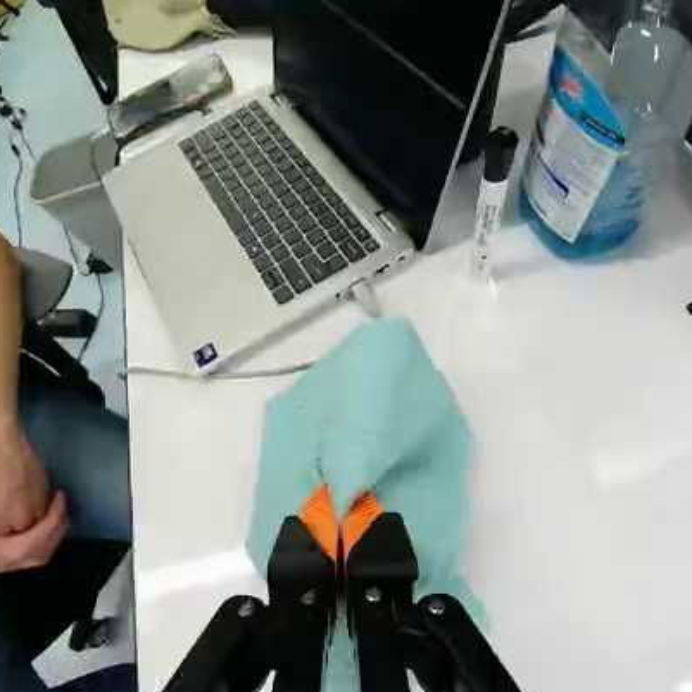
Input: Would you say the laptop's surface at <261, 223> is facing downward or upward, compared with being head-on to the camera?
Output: up
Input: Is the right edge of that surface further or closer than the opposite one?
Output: closer
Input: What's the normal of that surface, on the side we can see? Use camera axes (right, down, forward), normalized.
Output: (-0.15, -0.52, -0.84)
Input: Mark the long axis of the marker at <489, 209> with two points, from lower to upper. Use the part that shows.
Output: <476, 279> and <503, 128>
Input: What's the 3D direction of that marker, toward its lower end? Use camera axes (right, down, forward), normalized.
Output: (0.16, 0.55, 0.82)
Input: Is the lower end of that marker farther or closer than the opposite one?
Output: farther
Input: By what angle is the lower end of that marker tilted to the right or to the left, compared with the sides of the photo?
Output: 10° left
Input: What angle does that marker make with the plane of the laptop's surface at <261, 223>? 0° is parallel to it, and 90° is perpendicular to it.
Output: 88°
